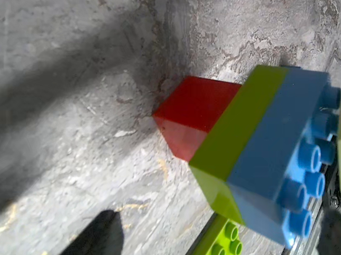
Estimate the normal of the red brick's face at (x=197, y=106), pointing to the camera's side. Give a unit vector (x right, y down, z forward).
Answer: (-0.38, -0.65, -0.66)
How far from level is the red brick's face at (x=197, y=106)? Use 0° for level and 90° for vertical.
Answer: 87°
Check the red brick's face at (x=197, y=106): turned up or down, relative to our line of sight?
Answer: up
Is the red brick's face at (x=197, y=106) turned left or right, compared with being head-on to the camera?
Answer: left
